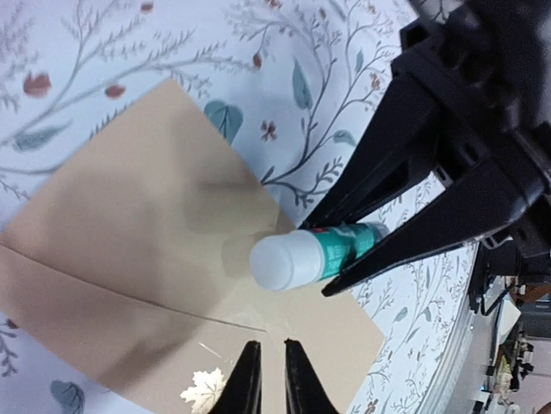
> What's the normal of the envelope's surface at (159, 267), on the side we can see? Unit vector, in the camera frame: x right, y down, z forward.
[0.62, -0.05, -0.78]
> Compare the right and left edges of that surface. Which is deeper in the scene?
the right edge
